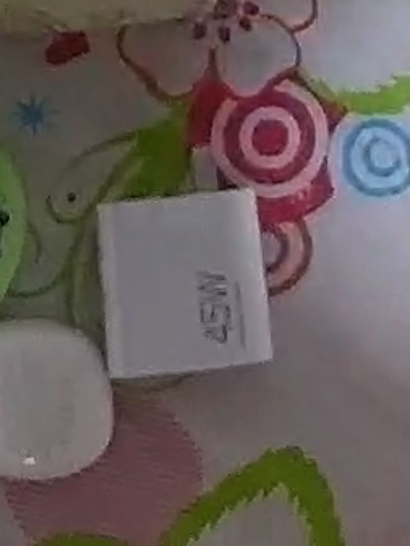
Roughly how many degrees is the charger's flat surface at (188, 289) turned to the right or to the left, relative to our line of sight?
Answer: To the right by 3 deg.
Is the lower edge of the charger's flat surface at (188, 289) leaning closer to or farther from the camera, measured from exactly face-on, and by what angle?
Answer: Farther from the camera by 2 deg.
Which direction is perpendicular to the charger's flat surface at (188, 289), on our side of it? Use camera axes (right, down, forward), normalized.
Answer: [0.07, 0.01, -1.00]
